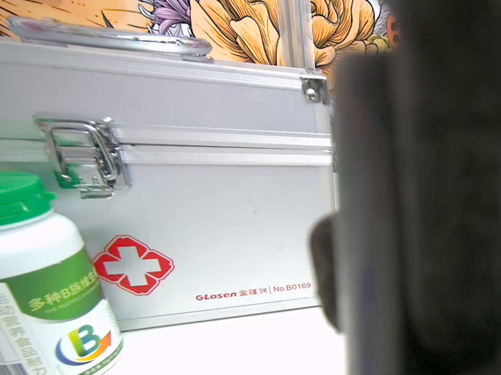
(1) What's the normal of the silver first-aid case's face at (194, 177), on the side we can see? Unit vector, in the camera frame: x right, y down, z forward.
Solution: x=-0.15, y=0.28, z=-0.95
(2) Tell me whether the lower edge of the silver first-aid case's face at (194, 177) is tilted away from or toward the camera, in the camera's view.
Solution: Away.
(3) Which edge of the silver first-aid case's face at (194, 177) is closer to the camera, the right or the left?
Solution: Right.
